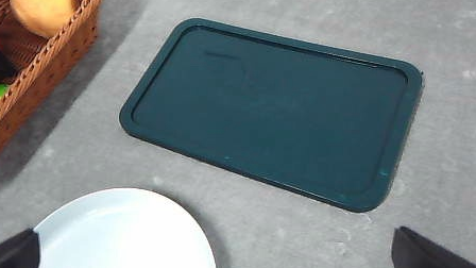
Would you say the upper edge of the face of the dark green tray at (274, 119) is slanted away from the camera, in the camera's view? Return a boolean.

true

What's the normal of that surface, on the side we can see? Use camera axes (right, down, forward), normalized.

[-0.14, -0.54, -0.83]

